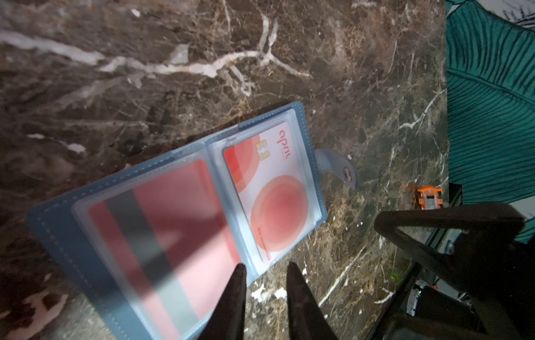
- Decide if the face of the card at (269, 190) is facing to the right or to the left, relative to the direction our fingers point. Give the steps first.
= Normal (right, down, forward): (0.57, 0.11, -0.82)
Fingers: (-0.03, -0.47, 0.88)
Result: Right
